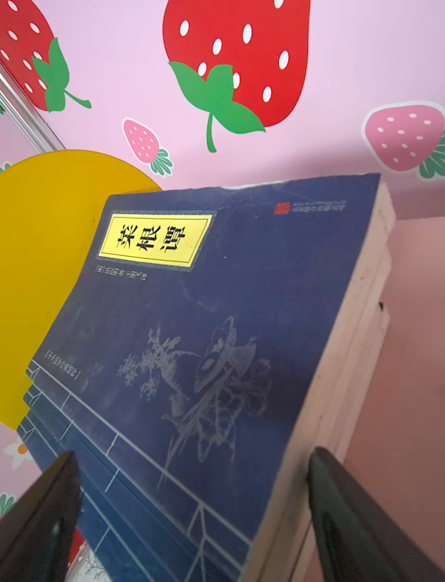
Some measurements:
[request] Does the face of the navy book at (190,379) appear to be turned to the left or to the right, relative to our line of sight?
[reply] left
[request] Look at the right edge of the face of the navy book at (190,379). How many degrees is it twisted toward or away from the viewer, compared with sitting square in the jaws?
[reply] 38° toward
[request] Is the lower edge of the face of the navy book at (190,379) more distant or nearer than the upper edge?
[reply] nearer
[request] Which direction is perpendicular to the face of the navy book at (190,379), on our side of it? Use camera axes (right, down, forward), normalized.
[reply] x=-0.56, y=-0.44, z=-0.70
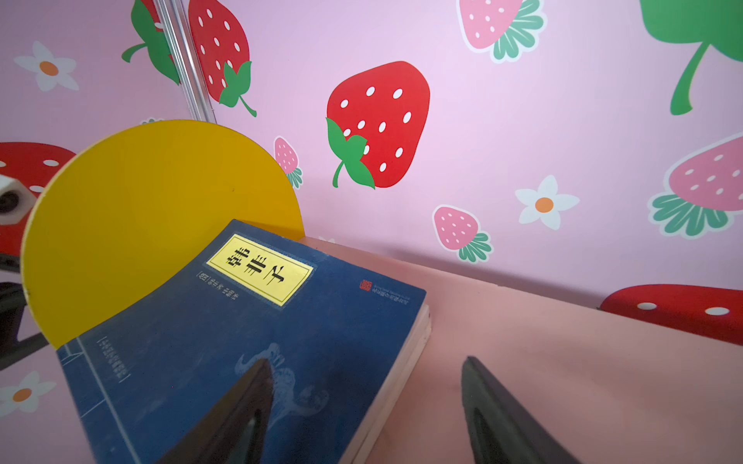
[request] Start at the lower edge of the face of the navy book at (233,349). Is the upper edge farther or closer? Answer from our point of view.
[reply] farther
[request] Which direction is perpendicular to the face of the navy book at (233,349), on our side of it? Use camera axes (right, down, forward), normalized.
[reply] x=-0.14, y=-0.83, z=-0.54
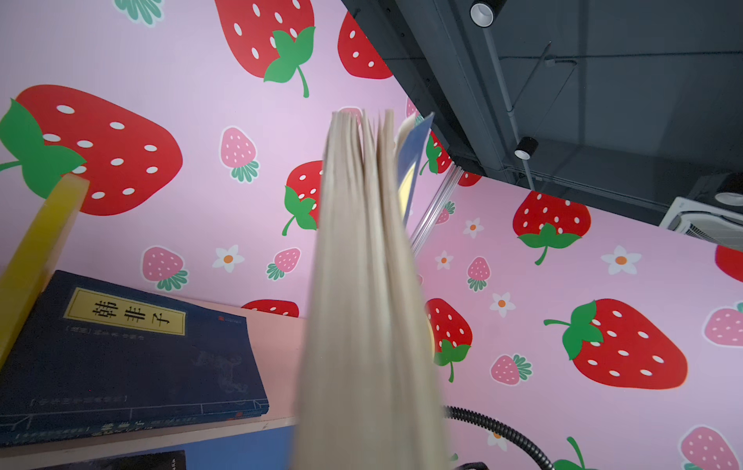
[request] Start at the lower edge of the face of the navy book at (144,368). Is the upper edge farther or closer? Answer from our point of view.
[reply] farther
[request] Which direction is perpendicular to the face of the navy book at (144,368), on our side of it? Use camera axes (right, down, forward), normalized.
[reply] x=0.61, y=-0.78, z=-0.12
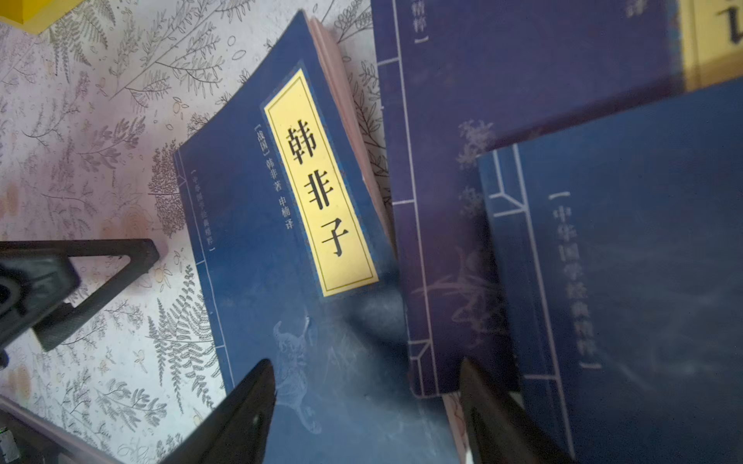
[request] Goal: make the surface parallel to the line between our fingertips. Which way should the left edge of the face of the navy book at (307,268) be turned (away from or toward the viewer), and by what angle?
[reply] turn it 27° toward the viewer
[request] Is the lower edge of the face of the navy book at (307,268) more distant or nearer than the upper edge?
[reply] more distant
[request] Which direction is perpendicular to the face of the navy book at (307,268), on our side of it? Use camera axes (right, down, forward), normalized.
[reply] x=-0.42, y=0.08, z=-0.90
